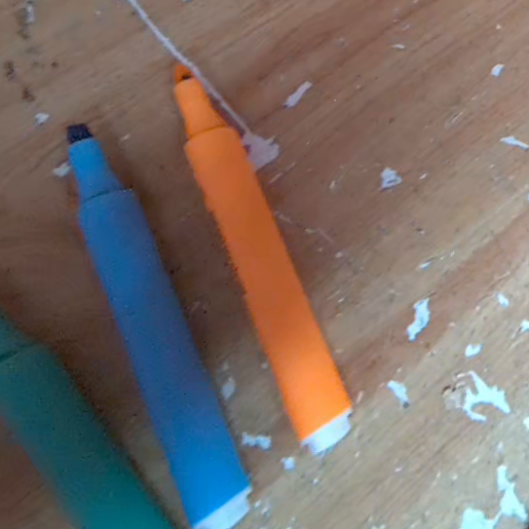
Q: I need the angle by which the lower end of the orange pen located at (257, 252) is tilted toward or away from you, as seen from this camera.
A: 11 deg toward
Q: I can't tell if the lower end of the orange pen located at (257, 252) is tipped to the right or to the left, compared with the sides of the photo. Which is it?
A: right
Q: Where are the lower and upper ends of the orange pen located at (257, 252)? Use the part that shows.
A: (336, 444) and (181, 65)
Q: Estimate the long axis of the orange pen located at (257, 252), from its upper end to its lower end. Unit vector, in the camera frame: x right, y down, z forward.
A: (0.42, 0.89, -0.17)
